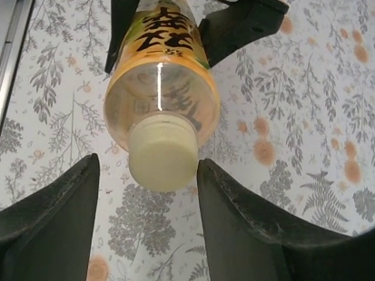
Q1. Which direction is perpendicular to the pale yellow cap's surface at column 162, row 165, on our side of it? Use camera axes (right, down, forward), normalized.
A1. x=0.09, y=0.51, z=-0.85

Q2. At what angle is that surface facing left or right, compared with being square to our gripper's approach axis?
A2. 1° right

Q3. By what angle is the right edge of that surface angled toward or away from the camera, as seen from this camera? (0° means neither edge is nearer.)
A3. 2° away

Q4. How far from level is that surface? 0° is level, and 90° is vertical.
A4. 50°

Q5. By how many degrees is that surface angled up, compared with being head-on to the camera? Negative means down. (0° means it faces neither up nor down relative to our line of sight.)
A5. -35

